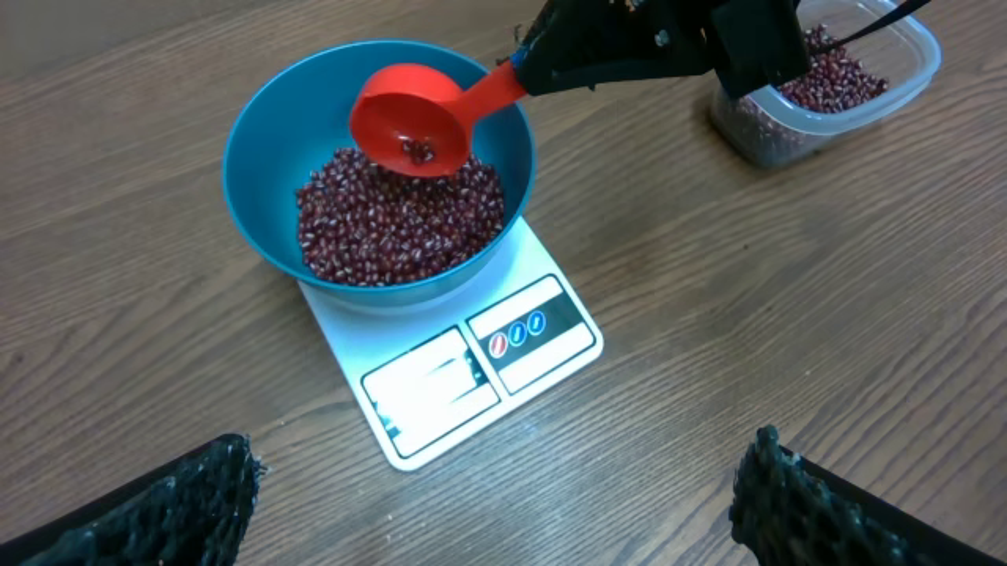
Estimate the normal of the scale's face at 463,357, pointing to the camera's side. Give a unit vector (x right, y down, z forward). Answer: [0.10, -0.33, -0.94]
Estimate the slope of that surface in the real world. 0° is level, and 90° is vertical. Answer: 6°
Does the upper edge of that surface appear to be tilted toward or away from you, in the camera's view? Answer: Away
